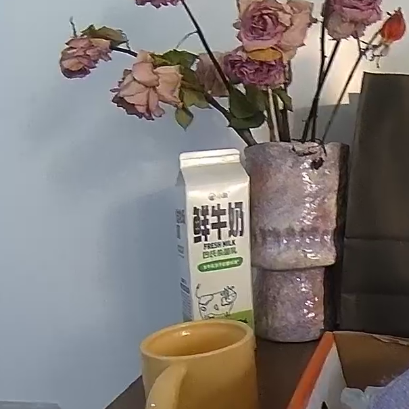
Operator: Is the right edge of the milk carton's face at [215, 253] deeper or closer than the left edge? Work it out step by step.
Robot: Normal (right, down, forward): x=0.23, y=0.01, z=-0.97
Result: deeper
